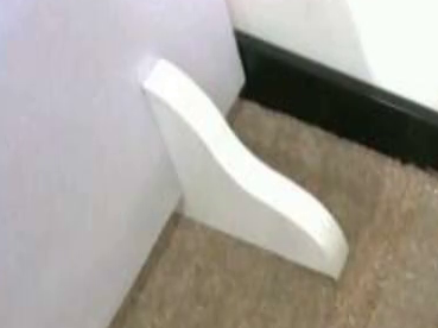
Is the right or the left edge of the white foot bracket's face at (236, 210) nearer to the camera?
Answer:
Right
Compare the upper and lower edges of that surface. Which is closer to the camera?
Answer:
Upper
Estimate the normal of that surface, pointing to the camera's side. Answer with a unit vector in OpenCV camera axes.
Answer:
x=-0.51, y=0.64, z=-0.58
